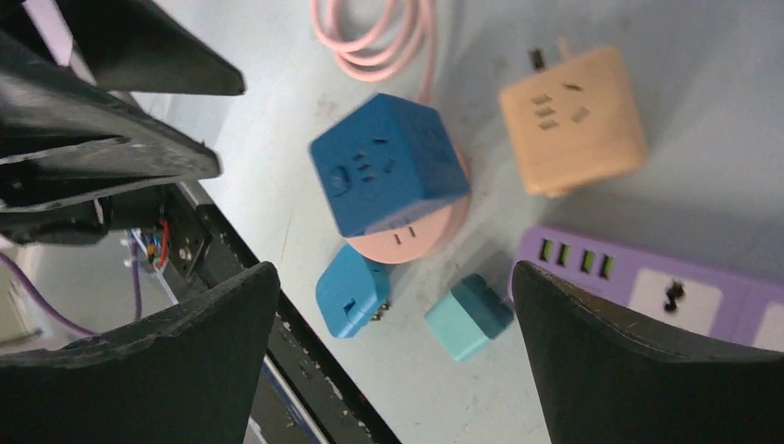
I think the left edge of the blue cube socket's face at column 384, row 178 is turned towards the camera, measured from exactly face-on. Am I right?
No.
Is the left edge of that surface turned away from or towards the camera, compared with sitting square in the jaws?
Away.
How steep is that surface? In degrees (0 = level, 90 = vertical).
1 degree.
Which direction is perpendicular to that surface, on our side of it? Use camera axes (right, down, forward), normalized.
(-0.54, 0.07, -0.84)
